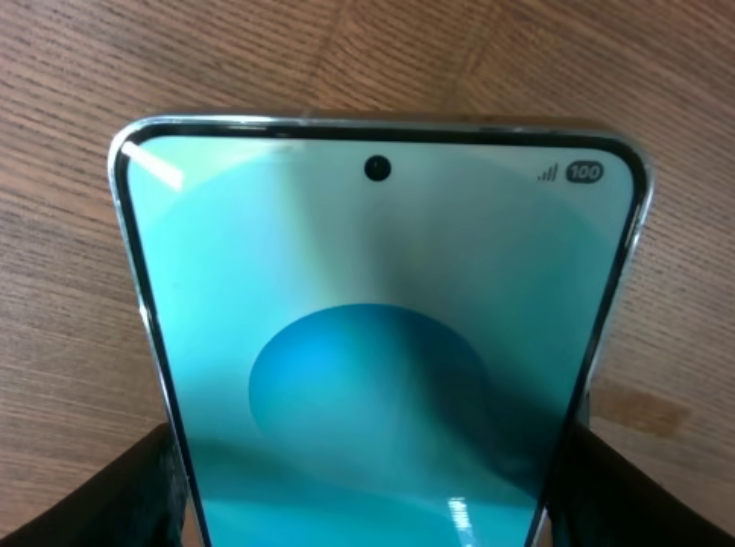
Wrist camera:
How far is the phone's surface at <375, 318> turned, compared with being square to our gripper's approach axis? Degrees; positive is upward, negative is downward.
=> 0
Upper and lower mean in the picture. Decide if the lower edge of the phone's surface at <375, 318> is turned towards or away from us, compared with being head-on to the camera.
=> Away.
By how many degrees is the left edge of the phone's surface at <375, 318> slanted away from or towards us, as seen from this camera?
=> Towards by 1°.
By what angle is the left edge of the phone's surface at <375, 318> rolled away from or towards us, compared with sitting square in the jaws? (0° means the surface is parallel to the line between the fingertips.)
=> 0°.
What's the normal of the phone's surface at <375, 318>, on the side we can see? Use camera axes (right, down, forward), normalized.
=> x=0.00, y=0.44, z=-0.90
